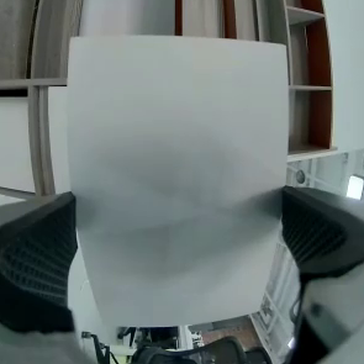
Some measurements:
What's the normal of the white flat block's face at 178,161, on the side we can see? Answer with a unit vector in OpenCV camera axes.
x=0.10, y=0.42, z=-0.90
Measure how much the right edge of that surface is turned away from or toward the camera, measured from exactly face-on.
5° away
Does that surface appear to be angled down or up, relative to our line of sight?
down
